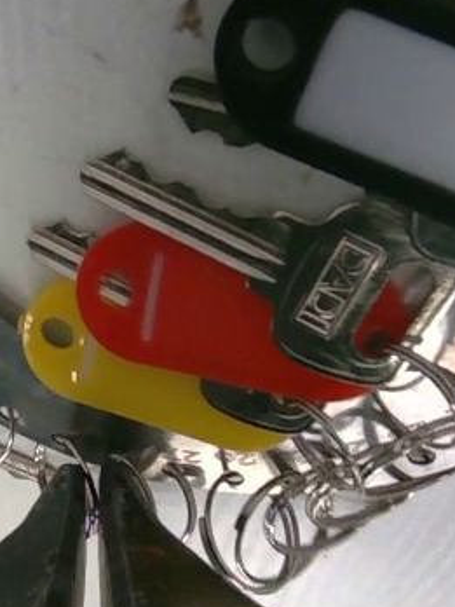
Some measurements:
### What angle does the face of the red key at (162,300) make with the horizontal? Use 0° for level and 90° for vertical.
23 degrees

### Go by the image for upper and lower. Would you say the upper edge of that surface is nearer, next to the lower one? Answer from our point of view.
yes

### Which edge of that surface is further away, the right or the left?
the left edge

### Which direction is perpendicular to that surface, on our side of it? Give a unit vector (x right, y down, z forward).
(-0.18, 0.26, -0.95)

